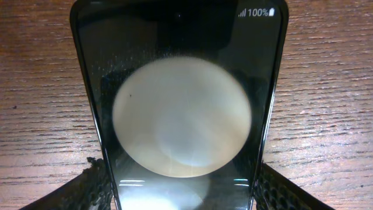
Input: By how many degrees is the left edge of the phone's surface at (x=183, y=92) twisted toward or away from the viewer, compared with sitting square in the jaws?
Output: 0 degrees
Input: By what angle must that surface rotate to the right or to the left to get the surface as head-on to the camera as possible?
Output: turn it 1 degree right
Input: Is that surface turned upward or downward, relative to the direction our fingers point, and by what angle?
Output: 5 degrees up
